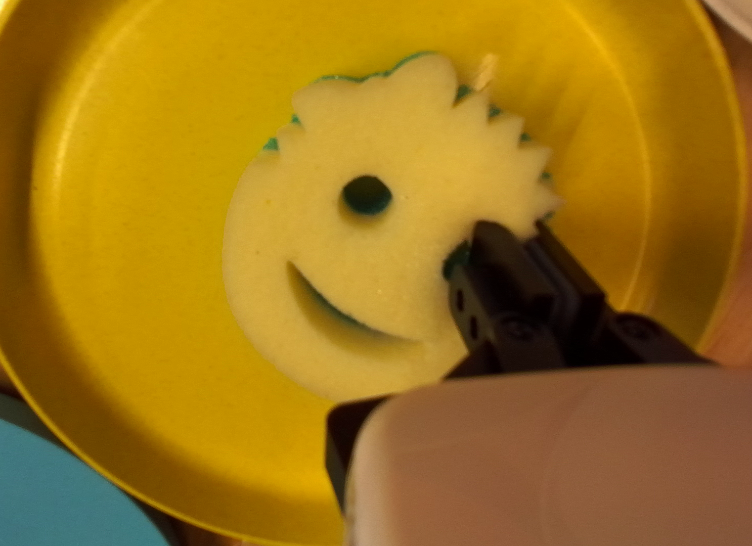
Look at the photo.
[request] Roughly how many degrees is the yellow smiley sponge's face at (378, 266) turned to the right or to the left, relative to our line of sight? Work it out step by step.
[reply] Normal (right, down, forward): x=-0.02, y=0.28, z=-0.96
Result: 1° to the left
